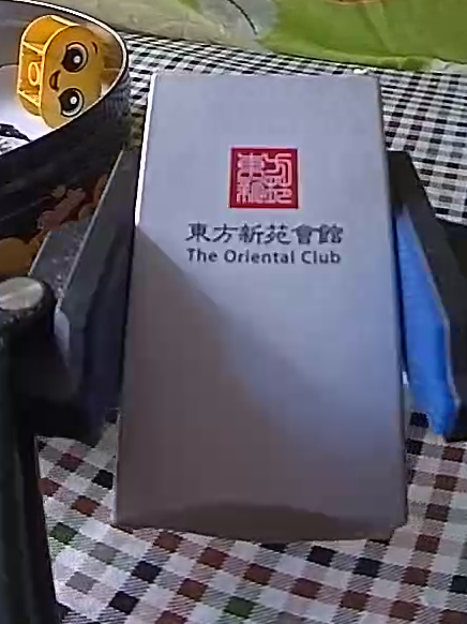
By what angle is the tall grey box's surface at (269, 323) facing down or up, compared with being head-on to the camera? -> Up by 10°.
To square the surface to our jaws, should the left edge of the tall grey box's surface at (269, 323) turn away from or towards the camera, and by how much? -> Turn it towards the camera by 2°.
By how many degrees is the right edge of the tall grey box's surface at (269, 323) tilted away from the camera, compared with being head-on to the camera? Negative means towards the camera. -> -1
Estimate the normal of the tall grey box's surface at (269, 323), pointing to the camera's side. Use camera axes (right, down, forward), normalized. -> [-0.06, -0.20, -0.98]
